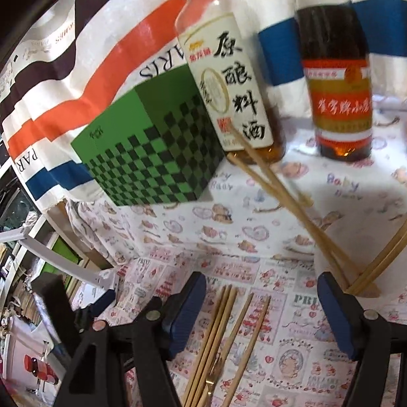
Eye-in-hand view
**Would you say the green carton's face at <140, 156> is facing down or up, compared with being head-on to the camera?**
down

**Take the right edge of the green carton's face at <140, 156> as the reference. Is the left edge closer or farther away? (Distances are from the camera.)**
farther away

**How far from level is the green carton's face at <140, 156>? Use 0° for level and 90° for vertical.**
86 degrees

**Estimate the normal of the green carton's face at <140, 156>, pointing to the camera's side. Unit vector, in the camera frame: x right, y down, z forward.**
(-0.37, 0.73, -0.57)

